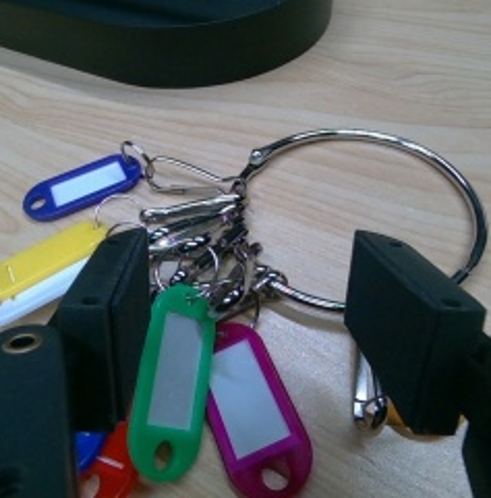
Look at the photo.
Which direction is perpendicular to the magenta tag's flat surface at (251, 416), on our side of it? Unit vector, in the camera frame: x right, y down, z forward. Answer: (-0.05, -0.59, -0.81)
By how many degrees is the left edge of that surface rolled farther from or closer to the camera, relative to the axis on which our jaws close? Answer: 7° farther from the camera
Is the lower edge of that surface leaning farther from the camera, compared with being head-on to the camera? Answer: No
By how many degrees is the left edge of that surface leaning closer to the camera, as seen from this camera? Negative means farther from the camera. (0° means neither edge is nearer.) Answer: -2
